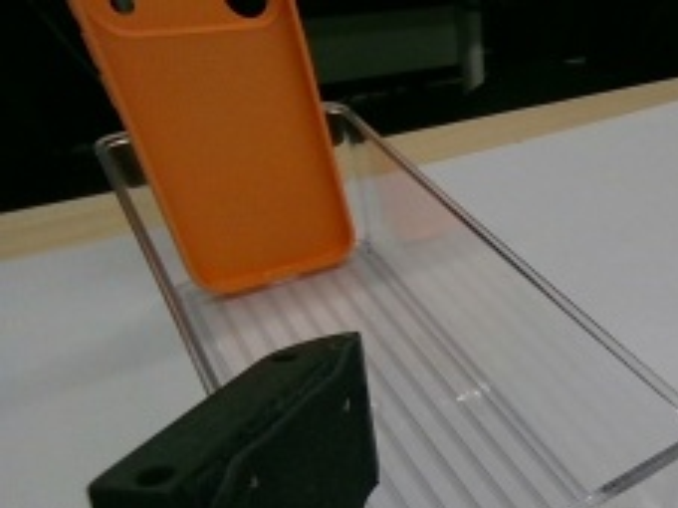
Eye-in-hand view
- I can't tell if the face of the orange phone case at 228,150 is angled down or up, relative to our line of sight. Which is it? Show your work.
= Normal (right, down, forward): [0.28, 0.26, -0.92]
Result: down
